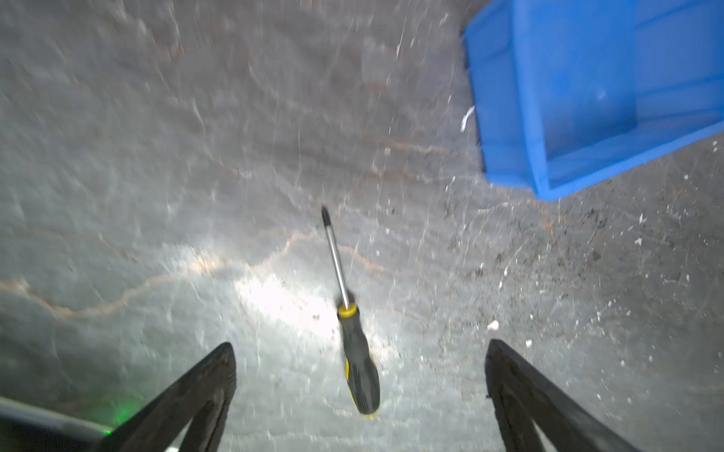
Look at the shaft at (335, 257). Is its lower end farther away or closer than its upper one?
Farther away
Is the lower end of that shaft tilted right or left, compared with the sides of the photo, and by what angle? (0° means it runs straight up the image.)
14 degrees right
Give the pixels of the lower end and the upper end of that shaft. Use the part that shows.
(348, 309) and (323, 206)
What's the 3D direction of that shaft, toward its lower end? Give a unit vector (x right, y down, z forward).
(0.22, 0.95, 0.20)
